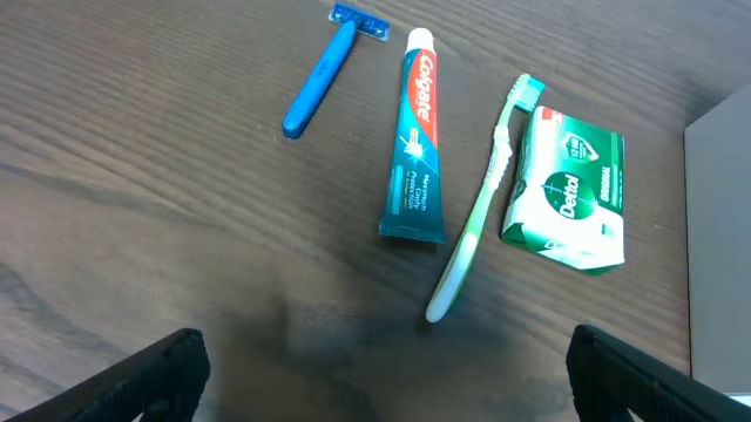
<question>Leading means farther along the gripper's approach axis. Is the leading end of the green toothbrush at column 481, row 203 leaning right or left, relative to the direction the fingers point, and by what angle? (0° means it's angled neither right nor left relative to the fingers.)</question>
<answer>26 degrees right</answer>
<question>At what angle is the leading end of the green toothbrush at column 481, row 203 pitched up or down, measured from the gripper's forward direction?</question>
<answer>32 degrees up</answer>
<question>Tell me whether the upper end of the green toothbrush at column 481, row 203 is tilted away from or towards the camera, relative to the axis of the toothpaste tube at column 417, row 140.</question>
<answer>away from the camera</answer>
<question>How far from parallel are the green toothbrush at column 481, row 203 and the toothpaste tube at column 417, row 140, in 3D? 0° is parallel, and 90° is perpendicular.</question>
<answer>22 degrees</answer>
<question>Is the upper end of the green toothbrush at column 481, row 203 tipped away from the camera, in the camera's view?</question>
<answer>yes</answer>
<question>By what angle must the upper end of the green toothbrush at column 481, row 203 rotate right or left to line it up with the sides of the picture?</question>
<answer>turn it 19 degrees left</answer>
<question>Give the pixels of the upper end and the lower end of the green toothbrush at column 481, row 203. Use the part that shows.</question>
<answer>column 525, row 73 and column 439, row 325</answer>
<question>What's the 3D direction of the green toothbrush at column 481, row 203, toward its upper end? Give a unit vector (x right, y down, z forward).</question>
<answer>x=0.40, y=-0.78, z=0.49</answer>
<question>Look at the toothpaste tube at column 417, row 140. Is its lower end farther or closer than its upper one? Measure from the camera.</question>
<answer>closer</answer>
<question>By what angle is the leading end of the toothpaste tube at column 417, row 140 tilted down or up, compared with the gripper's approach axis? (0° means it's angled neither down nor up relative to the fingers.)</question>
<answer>42 degrees up</answer>
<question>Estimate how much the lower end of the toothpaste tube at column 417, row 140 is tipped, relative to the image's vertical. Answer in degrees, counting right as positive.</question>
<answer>-2</answer>
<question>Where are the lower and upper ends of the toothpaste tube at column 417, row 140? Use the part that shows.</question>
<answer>column 414, row 241 and column 420, row 28</answer>
